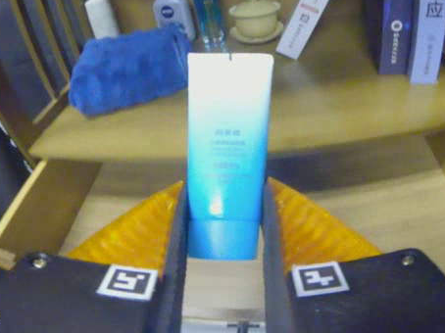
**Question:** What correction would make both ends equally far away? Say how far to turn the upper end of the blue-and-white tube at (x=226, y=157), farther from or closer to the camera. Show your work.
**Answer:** Ends: upper (x=230, y=52); lower (x=222, y=260)
Axis, lower to upper (right, down, forward): [0.03, -0.99, -0.12]
Result: Turn it farther from the camera by 6 degrees

